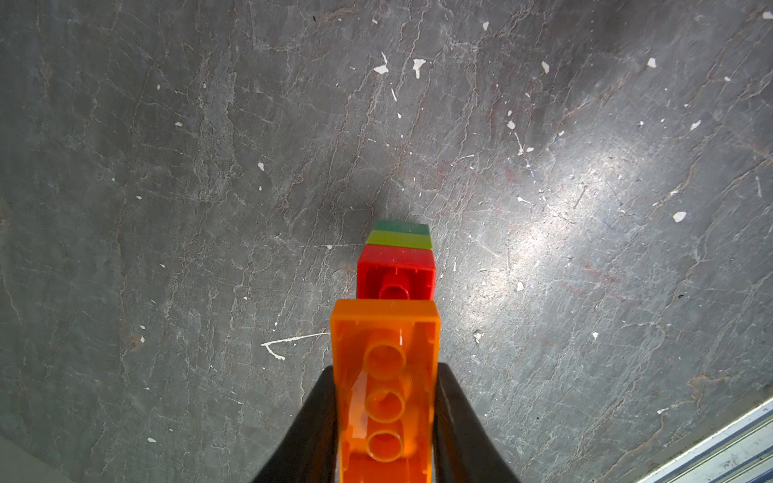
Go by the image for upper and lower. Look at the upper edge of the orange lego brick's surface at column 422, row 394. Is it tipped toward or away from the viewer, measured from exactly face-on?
Toward

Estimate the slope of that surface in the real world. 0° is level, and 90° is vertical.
10 degrees

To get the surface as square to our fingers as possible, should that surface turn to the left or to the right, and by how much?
Turn it right by 2 degrees

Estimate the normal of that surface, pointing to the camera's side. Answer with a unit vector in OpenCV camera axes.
[-0.03, 0.17, -0.99]

